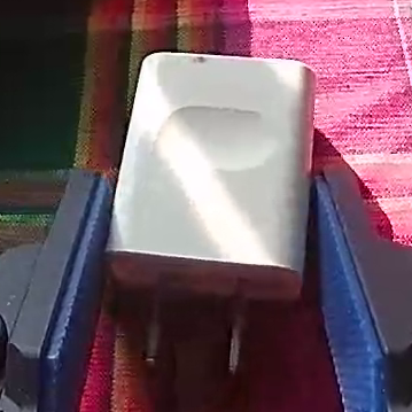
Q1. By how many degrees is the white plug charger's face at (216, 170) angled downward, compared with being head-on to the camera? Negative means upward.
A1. -27

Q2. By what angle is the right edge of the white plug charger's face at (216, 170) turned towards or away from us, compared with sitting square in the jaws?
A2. towards us by 2 degrees

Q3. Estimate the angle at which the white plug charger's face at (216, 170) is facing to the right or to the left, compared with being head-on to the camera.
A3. to the left by 1 degree

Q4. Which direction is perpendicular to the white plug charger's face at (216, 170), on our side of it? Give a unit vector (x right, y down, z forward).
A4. (-0.02, -0.41, -0.91)

